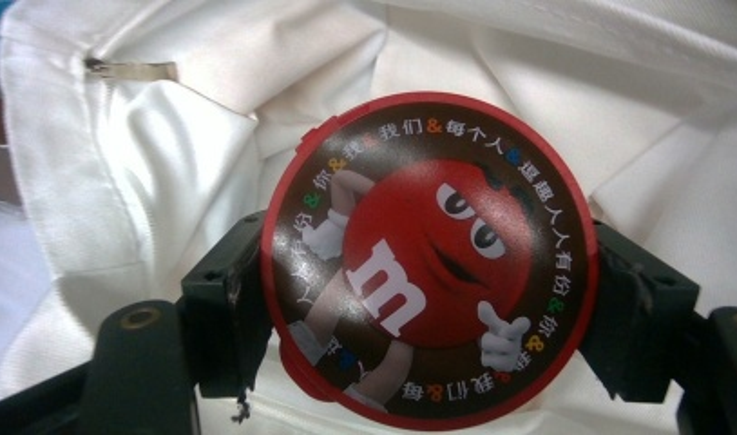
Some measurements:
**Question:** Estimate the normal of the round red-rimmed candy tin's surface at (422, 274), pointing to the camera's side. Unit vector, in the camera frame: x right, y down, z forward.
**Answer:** (-0.04, -0.04, -1.00)

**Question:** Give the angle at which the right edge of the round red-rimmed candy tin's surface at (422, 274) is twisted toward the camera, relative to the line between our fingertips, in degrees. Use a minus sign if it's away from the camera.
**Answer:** 2

